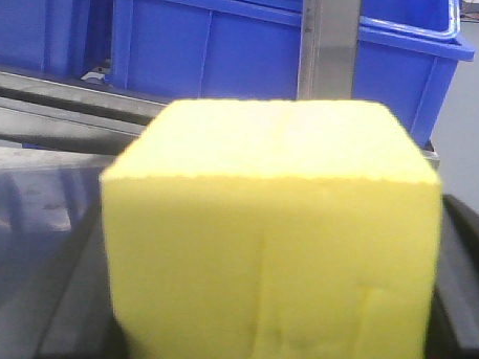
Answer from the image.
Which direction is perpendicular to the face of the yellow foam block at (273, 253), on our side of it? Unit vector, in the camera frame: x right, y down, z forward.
[-0.07, 0.49, -0.87]

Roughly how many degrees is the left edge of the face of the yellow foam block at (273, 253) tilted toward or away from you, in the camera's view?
away by 1 deg

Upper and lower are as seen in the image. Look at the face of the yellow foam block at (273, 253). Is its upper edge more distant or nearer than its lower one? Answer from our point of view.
nearer

